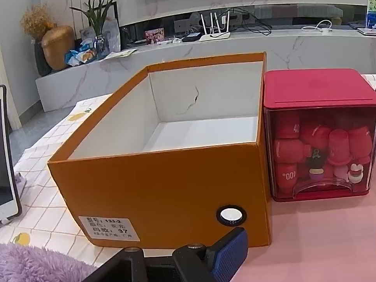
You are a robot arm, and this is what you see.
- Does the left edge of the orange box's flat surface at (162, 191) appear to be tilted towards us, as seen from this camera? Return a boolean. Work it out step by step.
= Normal (right, down, forward): x=-0.19, y=0.52, z=-0.83
Result: false
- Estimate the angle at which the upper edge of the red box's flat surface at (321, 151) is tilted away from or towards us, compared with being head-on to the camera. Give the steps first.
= Normal (right, down, forward): x=-0.22, y=0.50, z=-0.84
Result: 32 degrees towards
